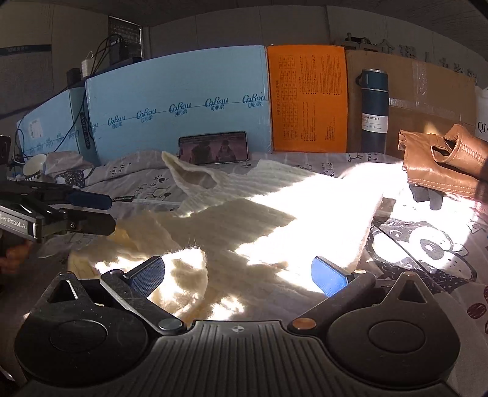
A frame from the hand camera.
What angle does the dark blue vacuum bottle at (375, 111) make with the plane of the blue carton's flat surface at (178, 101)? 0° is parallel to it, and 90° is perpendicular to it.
0°
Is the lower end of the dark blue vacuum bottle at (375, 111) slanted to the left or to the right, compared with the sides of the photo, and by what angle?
0°
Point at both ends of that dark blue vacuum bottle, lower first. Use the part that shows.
(373, 153) and (373, 69)
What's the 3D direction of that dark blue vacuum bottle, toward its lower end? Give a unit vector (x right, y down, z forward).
x=0.09, y=0.91, z=0.41
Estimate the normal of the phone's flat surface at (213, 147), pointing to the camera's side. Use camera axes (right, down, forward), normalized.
x=0.01, y=-0.05, z=-1.00
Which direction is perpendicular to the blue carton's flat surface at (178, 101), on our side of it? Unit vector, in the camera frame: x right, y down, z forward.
x=0.05, y=0.42, z=-0.91
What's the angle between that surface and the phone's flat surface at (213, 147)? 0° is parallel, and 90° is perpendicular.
27°
